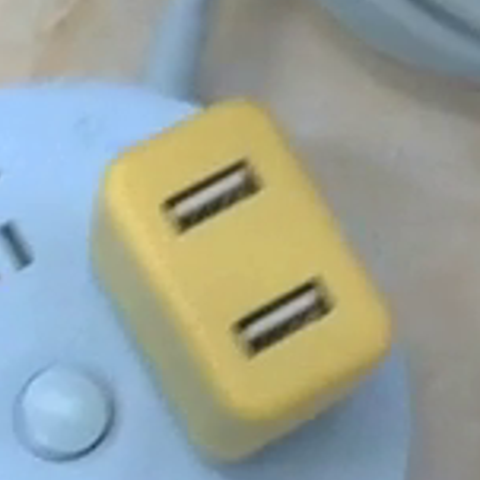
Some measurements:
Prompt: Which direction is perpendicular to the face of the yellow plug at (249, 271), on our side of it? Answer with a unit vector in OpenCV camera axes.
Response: (0.11, -0.25, -0.96)

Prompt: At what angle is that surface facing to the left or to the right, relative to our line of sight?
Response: right by 7 deg

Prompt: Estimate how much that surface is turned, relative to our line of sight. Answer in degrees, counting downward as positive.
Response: -13

